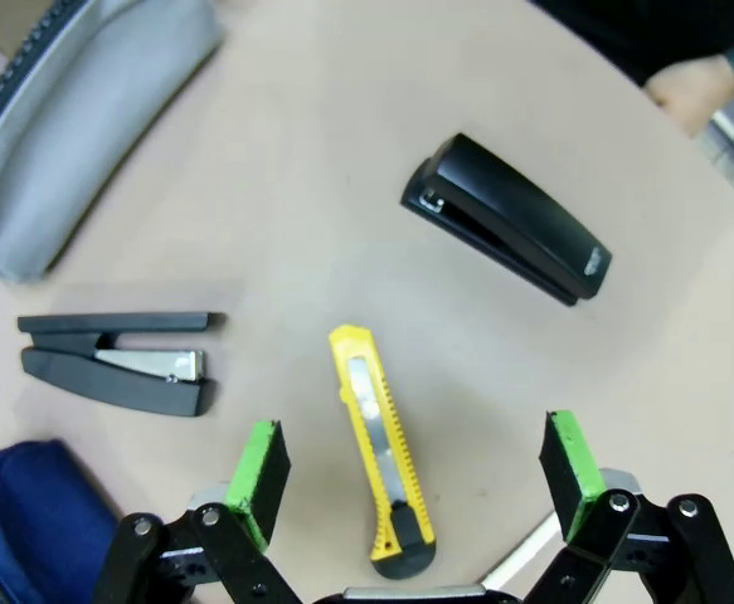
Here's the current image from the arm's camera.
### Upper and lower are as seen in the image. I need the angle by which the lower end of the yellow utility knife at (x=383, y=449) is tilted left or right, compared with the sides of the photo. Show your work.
Ends: lower (x=418, y=574); upper (x=350, y=324)
Result: 15 degrees right

